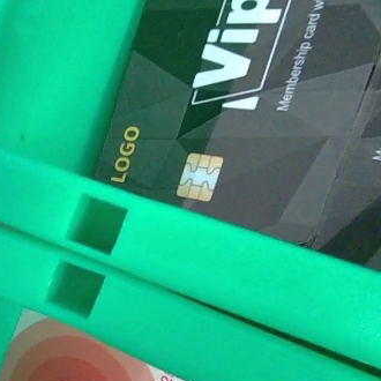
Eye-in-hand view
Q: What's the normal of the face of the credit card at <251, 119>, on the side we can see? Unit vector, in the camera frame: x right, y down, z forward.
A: [-0.05, -0.18, -0.98]
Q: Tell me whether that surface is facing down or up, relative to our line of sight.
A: up
